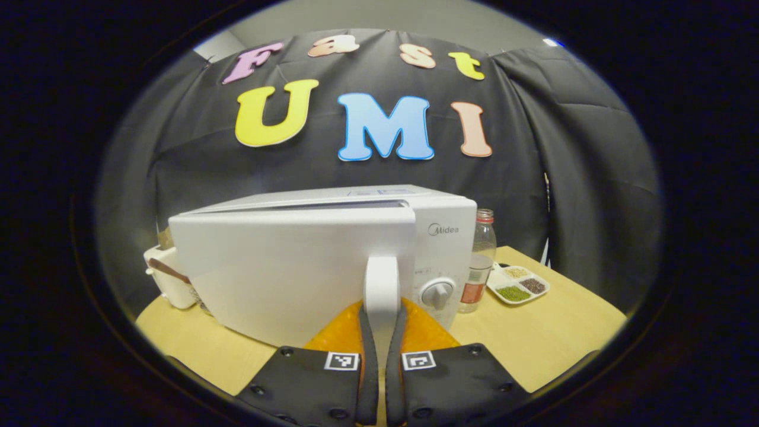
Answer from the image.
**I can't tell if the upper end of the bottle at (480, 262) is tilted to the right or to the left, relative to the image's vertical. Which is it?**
To the right.

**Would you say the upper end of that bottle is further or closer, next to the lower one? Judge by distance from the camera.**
Closer.

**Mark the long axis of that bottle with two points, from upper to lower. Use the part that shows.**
(487, 209) and (466, 314)

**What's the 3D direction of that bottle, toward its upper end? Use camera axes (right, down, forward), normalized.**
[-0.02, -0.99, -0.15]

